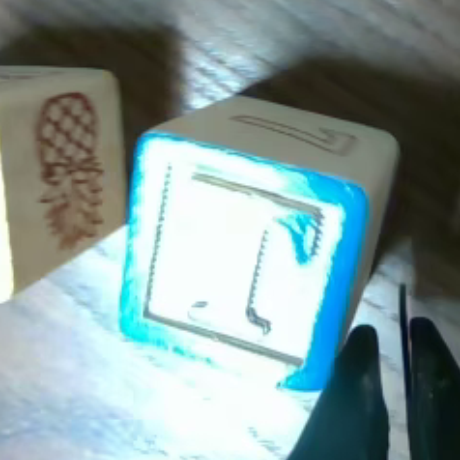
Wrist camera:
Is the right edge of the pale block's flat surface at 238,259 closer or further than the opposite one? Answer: closer
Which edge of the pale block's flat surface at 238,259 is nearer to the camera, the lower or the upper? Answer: upper
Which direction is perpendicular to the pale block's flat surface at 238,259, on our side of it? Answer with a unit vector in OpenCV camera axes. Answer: [-0.35, 0.27, -0.90]
